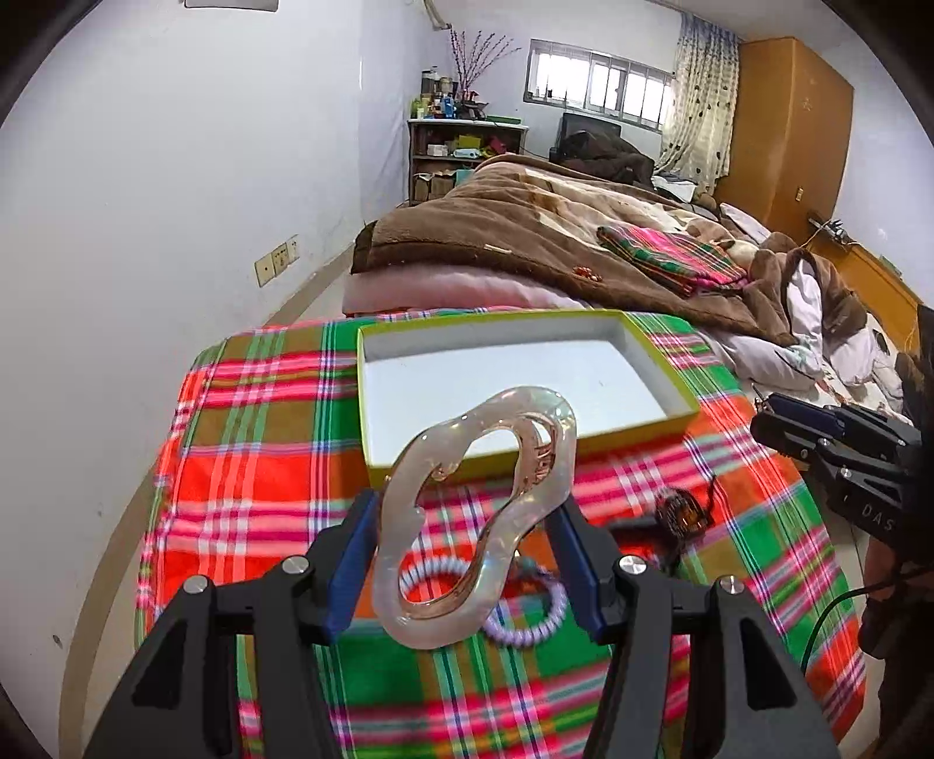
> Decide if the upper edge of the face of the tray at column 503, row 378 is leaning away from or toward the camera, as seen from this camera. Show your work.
Normal (right, down, forward): x=0.07, y=-0.73, z=-0.68
Result: Away
